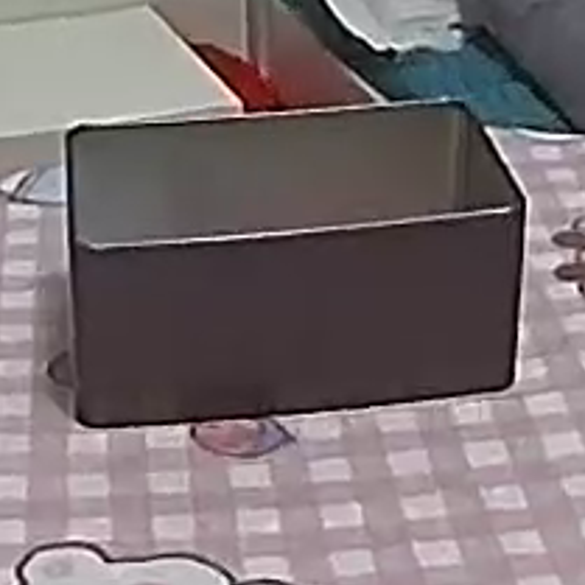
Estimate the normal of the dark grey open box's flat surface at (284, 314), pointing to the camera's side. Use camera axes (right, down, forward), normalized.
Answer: (0.15, 0.47, -0.87)
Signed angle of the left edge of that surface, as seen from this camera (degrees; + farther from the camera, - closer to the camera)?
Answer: -9
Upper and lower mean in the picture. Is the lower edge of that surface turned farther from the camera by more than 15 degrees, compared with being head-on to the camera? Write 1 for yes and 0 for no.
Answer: 1
